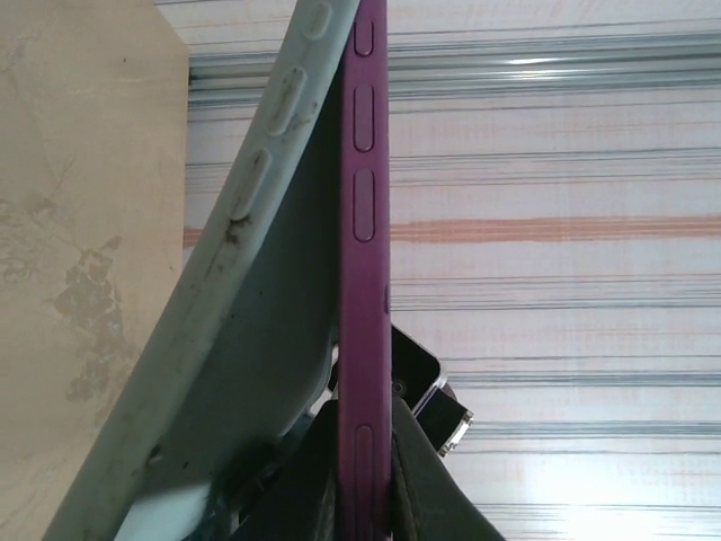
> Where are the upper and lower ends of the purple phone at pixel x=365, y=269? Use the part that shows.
x=366, y=0 and x=365, y=540
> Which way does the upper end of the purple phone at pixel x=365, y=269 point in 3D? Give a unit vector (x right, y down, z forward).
[0.00, -0.99, 0.16]
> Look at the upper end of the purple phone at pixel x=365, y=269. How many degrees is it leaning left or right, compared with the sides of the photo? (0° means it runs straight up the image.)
0 degrees.
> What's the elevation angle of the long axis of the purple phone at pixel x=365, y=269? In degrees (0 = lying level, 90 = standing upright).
0 degrees.
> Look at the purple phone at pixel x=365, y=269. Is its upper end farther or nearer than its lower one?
Farther.
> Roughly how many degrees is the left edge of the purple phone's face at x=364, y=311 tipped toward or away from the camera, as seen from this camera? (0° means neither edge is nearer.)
Toward by 6 degrees.
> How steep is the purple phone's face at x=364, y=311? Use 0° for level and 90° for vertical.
82 degrees.
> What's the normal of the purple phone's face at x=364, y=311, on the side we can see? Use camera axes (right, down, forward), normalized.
[0.09, -0.15, -0.98]
